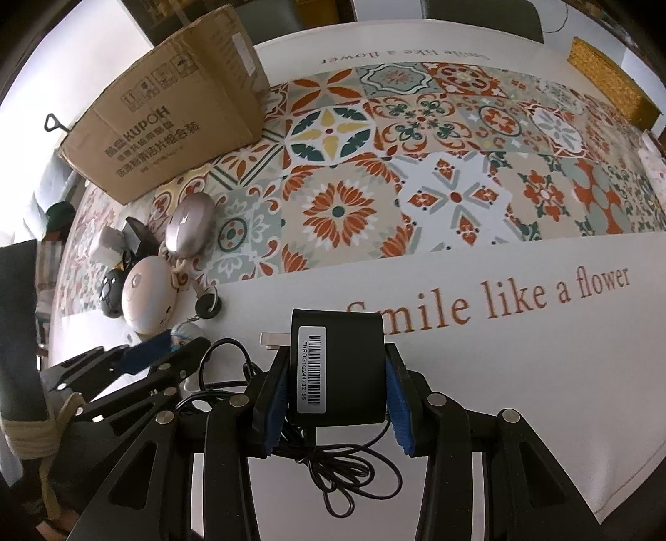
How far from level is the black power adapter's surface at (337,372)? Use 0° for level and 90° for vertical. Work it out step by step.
Normal (right, down, forward): (0.05, -0.44, -0.90)
Up: (-0.21, -0.34, -0.92)
Result: 16°
